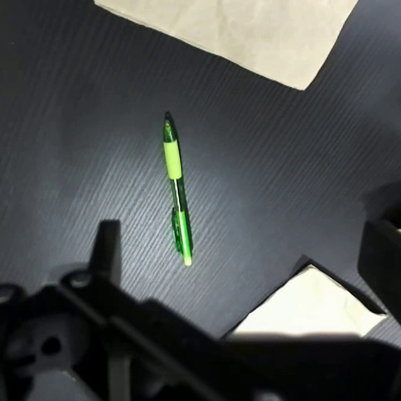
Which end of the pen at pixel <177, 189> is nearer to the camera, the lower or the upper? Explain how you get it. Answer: Ends: upper <167, 112>; lower <187, 266>
Axis, lower to upper (right, down, forward): [-0.09, -0.85, -0.51]
Result: Upper
